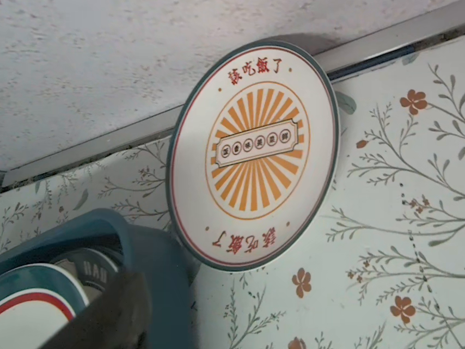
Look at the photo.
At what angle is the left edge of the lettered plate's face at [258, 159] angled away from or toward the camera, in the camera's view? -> 38° away from the camera
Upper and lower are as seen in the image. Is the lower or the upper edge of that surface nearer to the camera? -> the lower edge
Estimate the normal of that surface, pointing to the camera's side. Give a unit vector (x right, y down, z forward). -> [-0.66, -0.18, -0.73]
